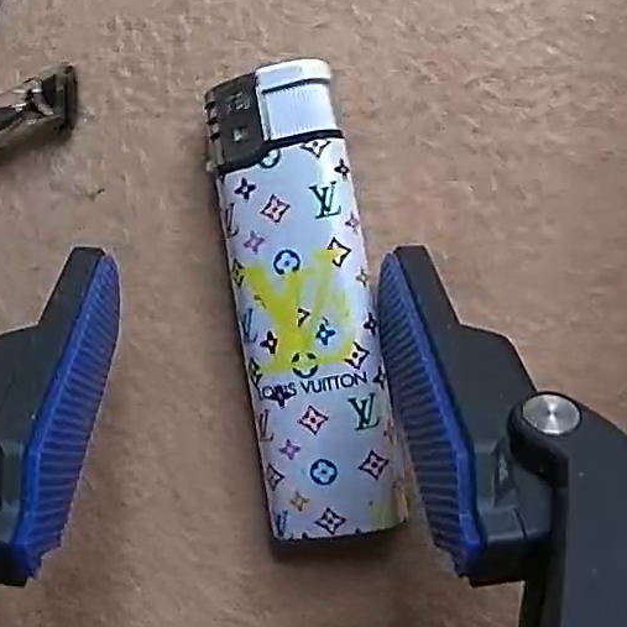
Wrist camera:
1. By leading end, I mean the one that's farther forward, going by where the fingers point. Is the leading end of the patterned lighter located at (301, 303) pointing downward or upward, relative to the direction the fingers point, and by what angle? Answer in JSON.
{"direction": "up", "degrees": 60}
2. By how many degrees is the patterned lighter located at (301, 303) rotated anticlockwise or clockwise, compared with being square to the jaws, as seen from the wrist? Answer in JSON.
{"direction": "anticlockwise", "degrees": 12}
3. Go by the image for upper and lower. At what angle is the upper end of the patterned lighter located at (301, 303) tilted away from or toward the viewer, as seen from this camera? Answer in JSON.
{"direction": "toward", "degrees": 3}
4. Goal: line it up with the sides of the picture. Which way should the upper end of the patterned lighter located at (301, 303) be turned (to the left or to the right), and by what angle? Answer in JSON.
{"turn": "right", "degrees": 11}
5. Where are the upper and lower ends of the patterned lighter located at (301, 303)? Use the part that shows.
(256, 67) and (345, 537)
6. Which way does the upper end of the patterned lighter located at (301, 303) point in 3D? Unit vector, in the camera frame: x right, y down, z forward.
(-0.19, -0.98, -0.07)
